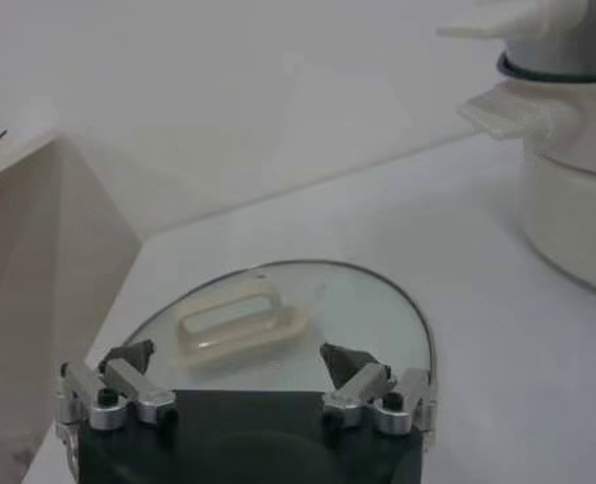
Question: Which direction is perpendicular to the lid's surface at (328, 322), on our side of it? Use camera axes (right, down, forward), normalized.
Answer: x=-0.23, y=-0.85, z=-0.47

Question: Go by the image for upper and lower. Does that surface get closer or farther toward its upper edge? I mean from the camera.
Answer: Farther.

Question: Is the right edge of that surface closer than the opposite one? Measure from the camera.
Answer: Yes.

